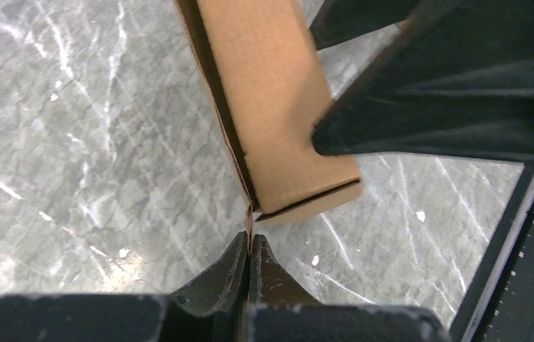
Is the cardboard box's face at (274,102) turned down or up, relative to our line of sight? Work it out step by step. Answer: Normal (right, down, forward): (-0.16, -0.19, -0.97)
Result: up
